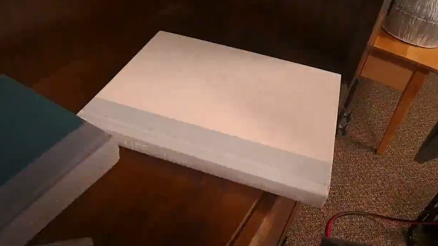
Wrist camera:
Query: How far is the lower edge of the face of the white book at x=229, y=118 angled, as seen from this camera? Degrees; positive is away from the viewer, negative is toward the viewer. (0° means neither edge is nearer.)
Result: -49
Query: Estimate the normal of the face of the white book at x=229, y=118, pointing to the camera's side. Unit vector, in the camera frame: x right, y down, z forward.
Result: x=0.10, y=-0.74, z=-0.67
